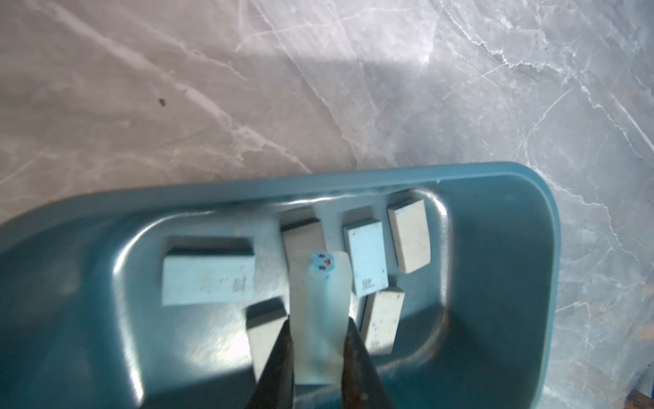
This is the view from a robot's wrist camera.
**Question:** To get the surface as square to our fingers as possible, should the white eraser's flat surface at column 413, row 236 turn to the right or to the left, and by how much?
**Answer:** turn it 19 degrees to the left

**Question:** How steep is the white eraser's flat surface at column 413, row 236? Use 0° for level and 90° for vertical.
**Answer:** 1 degree

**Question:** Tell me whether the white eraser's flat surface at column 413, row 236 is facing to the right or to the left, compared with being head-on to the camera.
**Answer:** to the right

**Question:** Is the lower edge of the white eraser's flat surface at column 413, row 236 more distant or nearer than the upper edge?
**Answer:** more distant

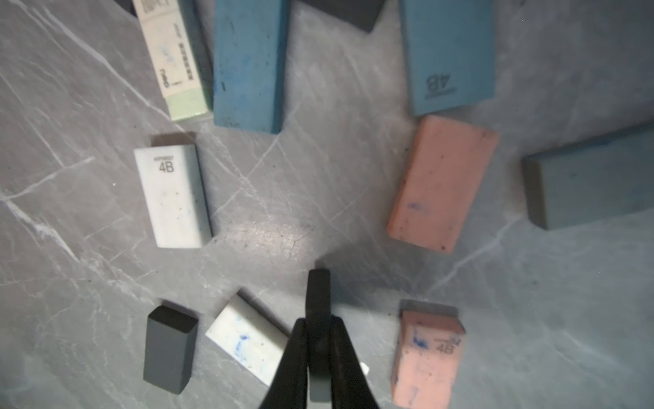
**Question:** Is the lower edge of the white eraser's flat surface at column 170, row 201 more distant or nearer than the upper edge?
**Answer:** more distant

